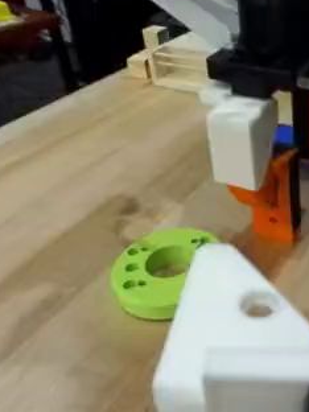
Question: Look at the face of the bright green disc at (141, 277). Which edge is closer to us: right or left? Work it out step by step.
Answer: Normal (right, down, forward): x=-0.18, y=-0.80, z=-0.57
Result: Right

